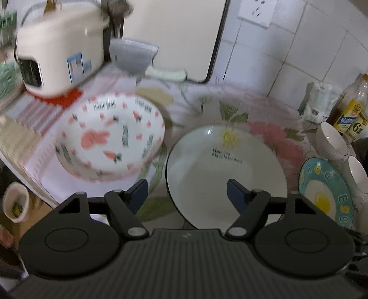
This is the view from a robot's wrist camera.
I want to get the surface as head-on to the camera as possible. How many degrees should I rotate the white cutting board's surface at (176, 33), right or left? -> Turn it right by 15 degrees.
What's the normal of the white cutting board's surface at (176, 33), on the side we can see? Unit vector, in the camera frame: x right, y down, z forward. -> (-0.23, 0.64, -0.73)
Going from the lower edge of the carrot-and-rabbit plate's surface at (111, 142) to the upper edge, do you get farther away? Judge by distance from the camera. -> Yes.
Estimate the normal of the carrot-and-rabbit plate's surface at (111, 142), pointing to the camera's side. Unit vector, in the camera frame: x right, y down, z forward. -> (0.14, -0.59, -0.79)
